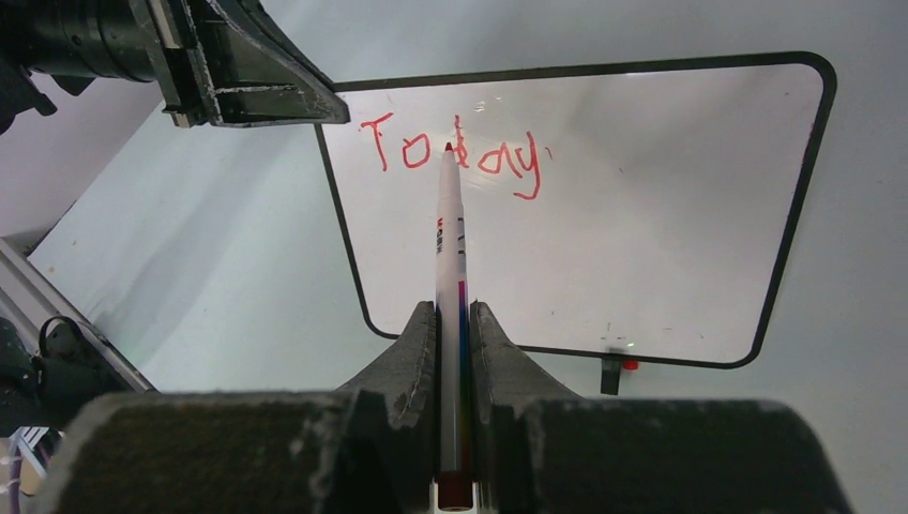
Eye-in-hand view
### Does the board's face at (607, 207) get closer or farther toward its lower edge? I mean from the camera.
farther

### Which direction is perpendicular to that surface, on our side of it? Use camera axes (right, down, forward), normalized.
[-0.32, 0.48, -0.82]

